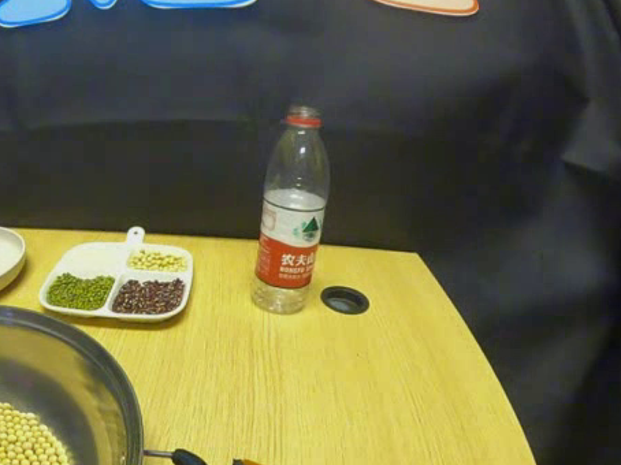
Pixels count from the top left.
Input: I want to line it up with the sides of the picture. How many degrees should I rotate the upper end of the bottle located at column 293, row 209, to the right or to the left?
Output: Turn it left by 8°.
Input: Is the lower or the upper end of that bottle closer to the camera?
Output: Upper.
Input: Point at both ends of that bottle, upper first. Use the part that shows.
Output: column 304, row 105 and column 274, row 312
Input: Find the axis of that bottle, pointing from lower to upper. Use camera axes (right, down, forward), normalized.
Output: [0.17, -0.96, -0.22]
